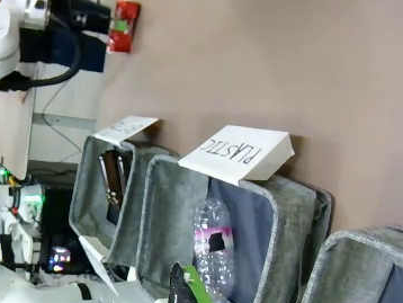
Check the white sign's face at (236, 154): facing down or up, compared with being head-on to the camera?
up
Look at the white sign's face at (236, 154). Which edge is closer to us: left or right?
the right edge
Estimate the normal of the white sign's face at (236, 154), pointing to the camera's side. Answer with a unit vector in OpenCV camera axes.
[-0.39, -0.82, -0.42]
